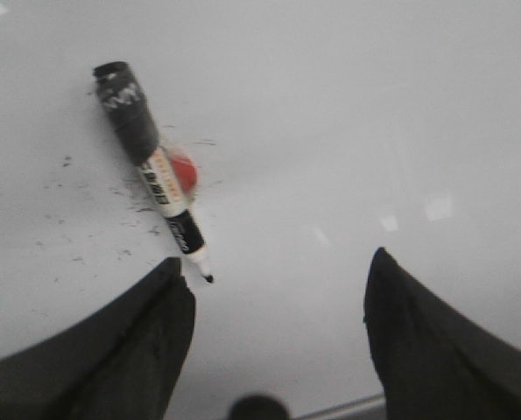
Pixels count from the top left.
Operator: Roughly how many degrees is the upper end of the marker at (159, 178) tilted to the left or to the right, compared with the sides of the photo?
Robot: Left by 26 deg
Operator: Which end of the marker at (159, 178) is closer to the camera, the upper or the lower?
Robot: Upper
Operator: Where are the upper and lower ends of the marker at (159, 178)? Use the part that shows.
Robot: (104, 65) and (210, 283)
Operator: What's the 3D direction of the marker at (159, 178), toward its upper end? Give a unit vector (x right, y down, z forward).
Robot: (-0.26, -0.77, -0.59)
